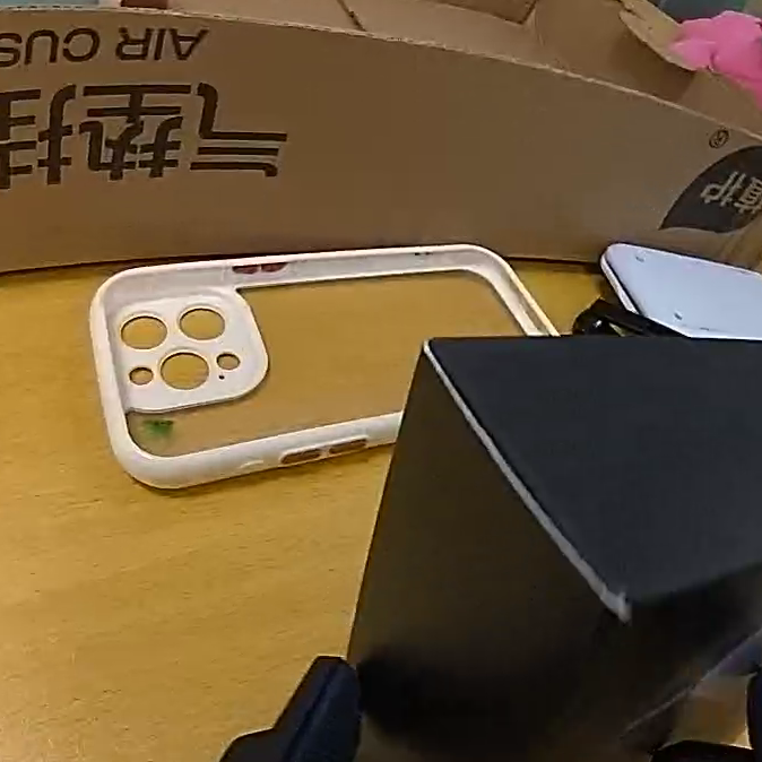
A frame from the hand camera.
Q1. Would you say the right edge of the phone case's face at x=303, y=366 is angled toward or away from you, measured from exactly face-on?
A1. Away.

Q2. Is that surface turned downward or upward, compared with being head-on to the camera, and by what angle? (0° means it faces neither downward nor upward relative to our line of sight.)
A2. Up by 42°.

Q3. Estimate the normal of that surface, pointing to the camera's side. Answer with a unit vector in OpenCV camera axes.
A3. (0.28, -0.64, -0.71)

